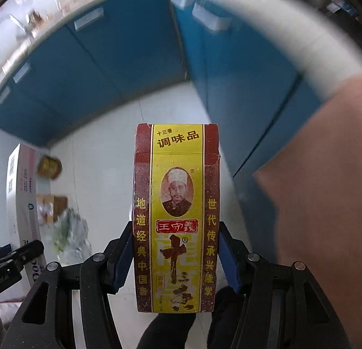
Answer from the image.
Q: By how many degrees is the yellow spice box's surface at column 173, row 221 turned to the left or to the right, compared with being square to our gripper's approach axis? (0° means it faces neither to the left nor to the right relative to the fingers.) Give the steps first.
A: Normal (right, down, forward): [0.04, -0.15, -0.99]
Fingers: [-0.03, -0.21, 0.98]
Result: 0 degrees.
